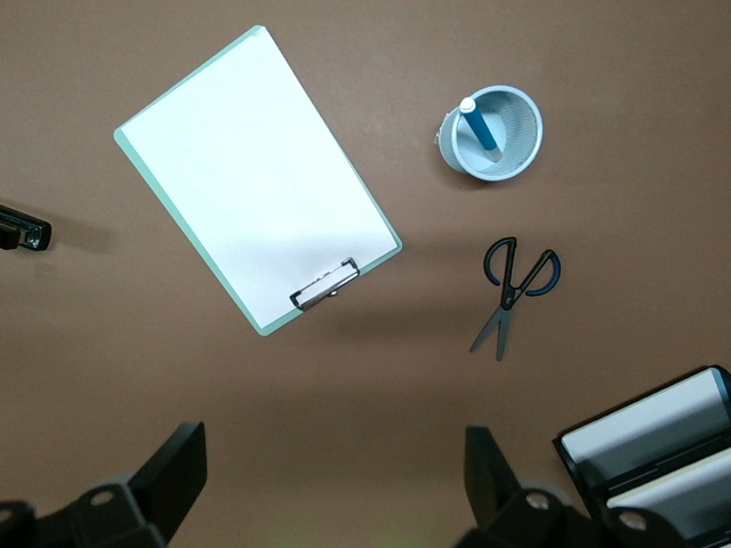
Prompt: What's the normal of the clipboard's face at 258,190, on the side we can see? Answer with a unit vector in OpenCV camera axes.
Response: (-0.02, 0.22, -0.98)

